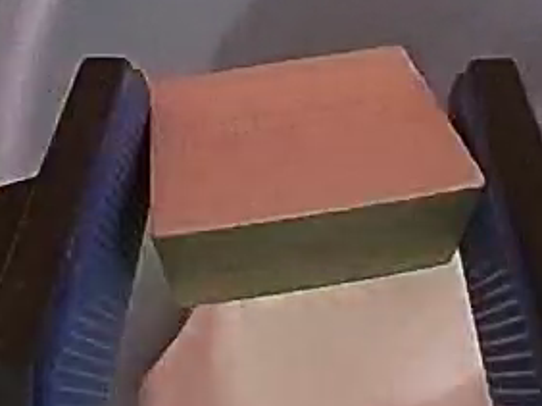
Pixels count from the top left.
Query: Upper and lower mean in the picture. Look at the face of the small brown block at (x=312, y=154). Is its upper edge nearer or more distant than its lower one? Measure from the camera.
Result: more distant
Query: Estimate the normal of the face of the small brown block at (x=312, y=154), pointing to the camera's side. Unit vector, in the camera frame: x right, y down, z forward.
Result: [-0.11, -0.78, -0.61]
